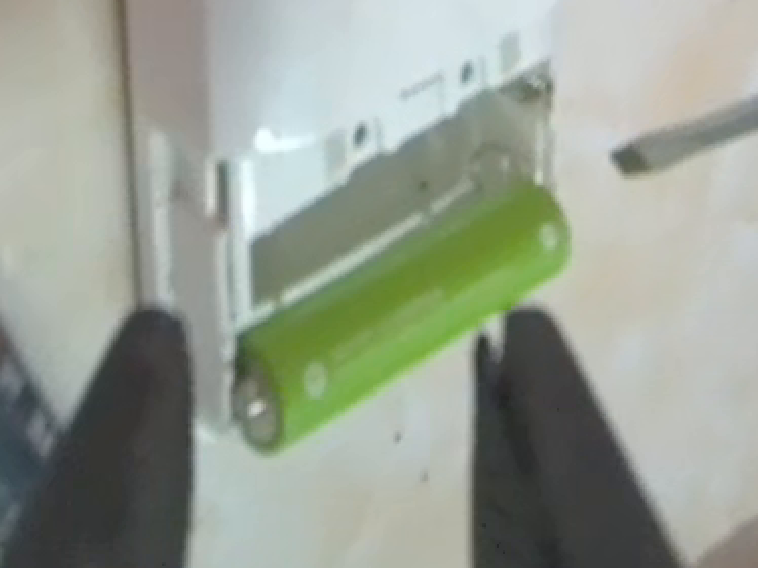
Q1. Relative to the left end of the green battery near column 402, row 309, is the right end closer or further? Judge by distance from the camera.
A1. further

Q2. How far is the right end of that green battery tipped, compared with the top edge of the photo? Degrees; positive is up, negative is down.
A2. 32

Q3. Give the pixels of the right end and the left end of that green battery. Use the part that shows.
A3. column 561, row 209 and column 235, row 412

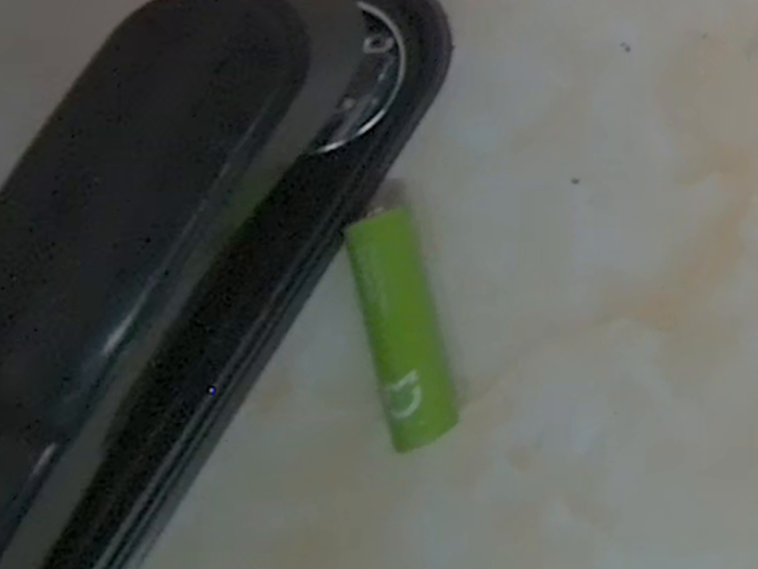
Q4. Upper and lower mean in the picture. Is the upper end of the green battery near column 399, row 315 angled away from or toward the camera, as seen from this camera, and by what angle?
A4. 2° toward

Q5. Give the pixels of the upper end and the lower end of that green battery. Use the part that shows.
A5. column 372, row 191 and column 427, row 443

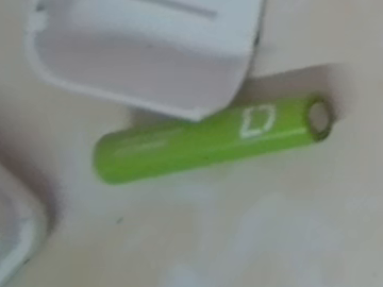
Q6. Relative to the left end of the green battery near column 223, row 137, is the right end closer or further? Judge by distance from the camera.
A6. closer

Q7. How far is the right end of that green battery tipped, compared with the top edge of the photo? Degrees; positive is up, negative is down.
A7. 12

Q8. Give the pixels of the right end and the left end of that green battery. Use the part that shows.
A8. column 334, row 113 and column 92, row 165

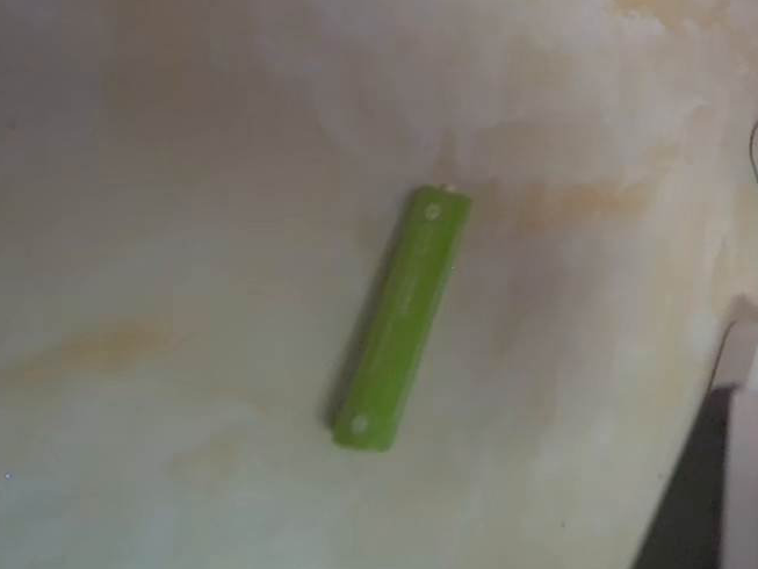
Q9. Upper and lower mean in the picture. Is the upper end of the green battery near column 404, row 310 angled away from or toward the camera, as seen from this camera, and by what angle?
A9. 5° toward

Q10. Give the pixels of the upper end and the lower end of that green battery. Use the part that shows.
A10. column 445, row 188 and column 358, row 448

